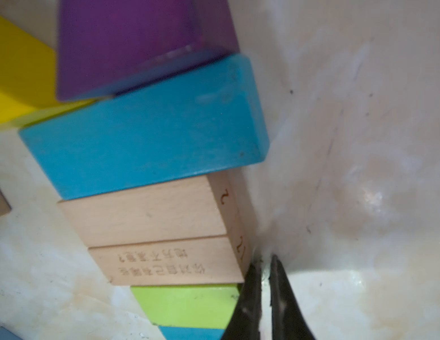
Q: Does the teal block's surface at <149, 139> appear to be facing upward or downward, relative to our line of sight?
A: Down
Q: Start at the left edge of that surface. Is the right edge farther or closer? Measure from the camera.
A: Closer
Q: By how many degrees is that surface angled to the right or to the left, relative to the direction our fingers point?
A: 9° left
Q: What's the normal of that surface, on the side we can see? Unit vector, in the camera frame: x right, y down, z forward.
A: x=-0.36, y=0.41, z=-0.84
